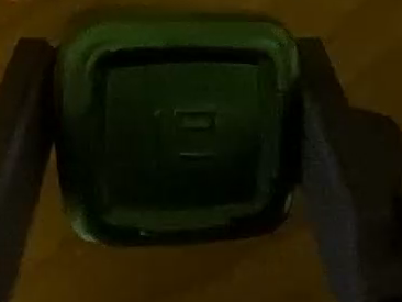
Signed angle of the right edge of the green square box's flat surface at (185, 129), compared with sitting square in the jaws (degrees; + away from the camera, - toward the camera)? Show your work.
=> Normal (right, down, forward): [0.20, 0.32, -0.92]
Line between the fingertips: [1.00, -0.01, 0.07]
Result: 8
